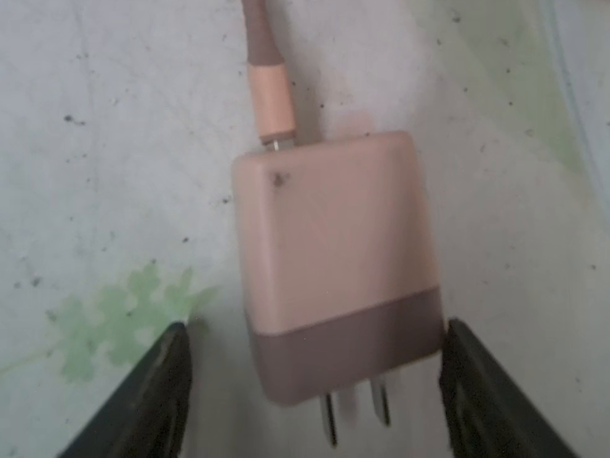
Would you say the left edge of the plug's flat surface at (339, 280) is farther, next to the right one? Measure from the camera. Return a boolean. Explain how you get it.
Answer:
Normal (right, down, forward): [0.21, 0.17, -0.96]
Result: False
